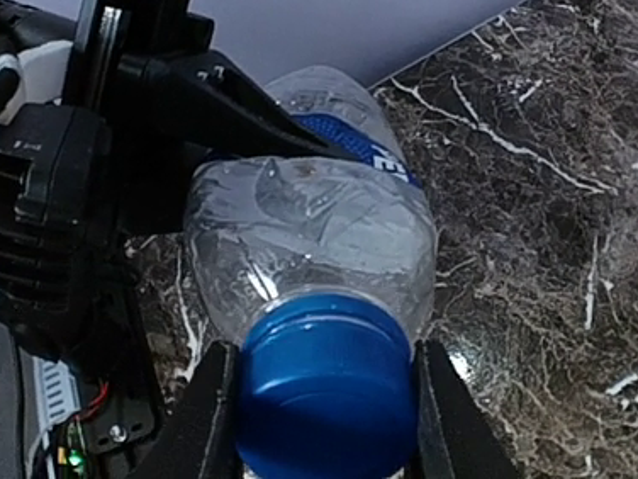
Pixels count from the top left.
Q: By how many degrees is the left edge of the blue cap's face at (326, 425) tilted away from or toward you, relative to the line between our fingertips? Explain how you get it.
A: Normal (right, down, forward): [-0.03, 0.37, -0.93]
Line between the fingertips: [1.00, 0.00, -0.02]
Result: away from me by 1°
